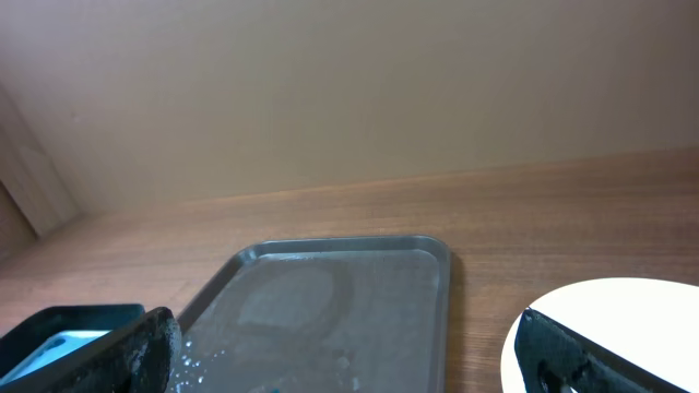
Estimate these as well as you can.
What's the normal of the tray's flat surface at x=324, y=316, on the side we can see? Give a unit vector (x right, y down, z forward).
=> x=-0.23, y=-0.88, z=-0.42
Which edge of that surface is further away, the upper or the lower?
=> The upper edge
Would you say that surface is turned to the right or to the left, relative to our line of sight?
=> Left
